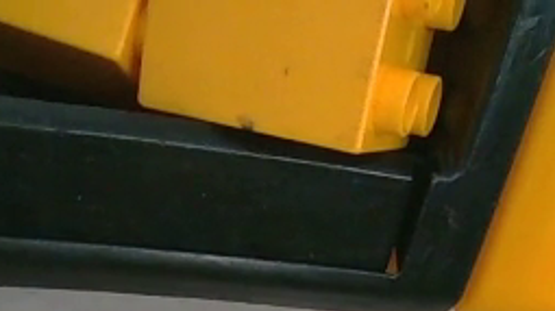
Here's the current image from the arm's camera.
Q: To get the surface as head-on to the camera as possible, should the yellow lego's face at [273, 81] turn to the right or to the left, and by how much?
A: Turn it right by 18°
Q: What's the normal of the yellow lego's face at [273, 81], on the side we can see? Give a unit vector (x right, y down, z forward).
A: (-0.30, 0.00, -0.95)
